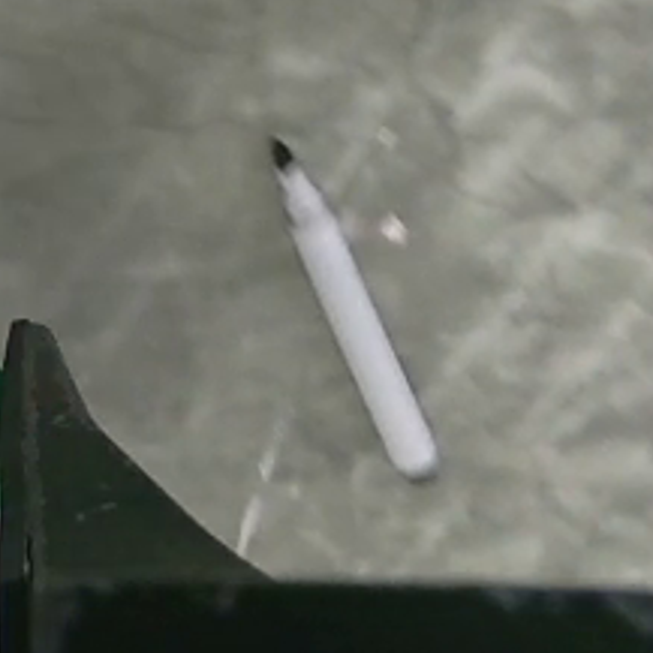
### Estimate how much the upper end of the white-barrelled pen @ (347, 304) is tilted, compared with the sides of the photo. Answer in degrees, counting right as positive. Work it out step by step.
Ends: upper (273, 139); lower (425, 478)
Result: -24

